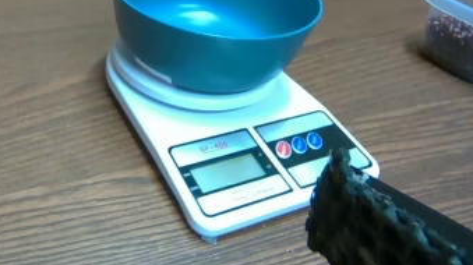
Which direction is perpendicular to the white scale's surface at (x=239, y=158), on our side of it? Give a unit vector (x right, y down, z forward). x=0.28, y=-0.66, z=-0.70
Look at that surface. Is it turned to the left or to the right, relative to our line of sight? To the right
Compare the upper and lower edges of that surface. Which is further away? The upper edge
